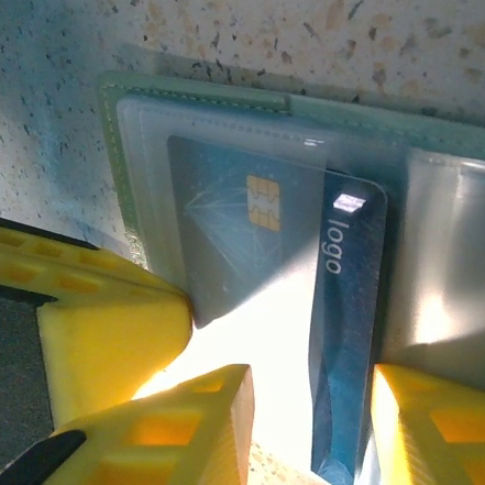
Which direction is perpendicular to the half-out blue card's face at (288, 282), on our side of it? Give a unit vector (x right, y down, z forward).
(-0.69, 0.38, -0.61)
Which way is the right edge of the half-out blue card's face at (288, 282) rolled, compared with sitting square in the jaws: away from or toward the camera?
Toward
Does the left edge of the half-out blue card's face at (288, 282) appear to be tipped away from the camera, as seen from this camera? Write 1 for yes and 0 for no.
1
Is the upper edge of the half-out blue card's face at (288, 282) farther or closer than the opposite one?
Closer
